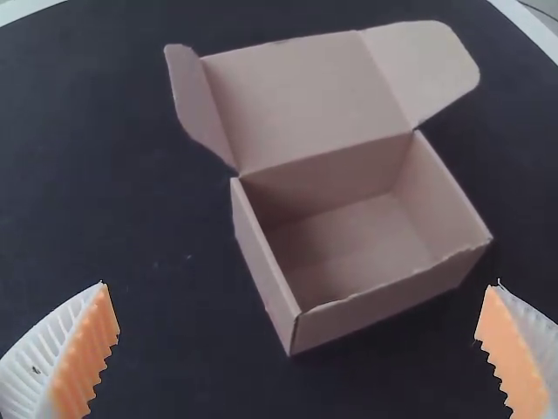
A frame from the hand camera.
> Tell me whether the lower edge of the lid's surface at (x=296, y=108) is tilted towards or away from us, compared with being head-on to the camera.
Towards
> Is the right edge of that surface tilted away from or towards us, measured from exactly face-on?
Away
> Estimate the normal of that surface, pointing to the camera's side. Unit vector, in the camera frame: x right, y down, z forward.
x=0.16, y=-0.37, z=-0.92
